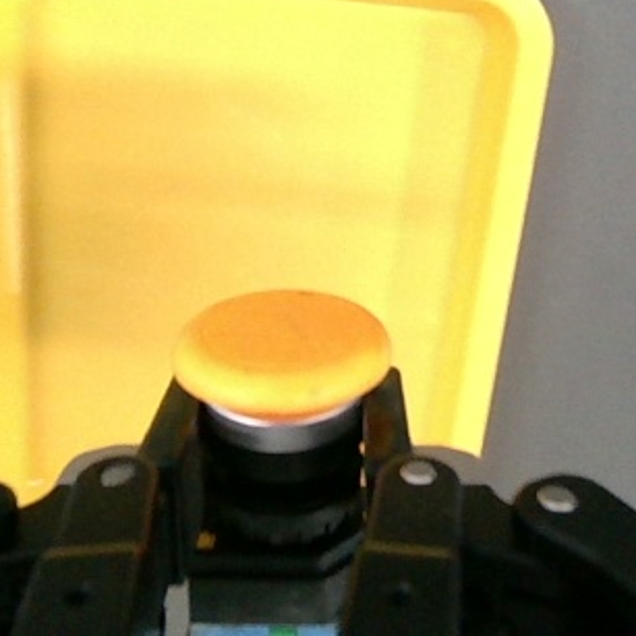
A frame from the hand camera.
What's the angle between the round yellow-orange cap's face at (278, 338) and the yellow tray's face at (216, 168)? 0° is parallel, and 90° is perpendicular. 86 degrees.
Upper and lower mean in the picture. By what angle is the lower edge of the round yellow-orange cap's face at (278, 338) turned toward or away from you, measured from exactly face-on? Toward by 56 degrees.
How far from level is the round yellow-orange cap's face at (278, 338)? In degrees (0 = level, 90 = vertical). 86 degrees.
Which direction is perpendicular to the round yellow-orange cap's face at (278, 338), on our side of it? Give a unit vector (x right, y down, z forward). (-0.05, -0.84, -0.54)
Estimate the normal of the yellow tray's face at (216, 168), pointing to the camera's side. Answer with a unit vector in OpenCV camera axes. (-0.01, 0.48, -0.88)
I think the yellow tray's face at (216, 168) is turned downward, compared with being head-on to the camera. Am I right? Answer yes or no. Yes.
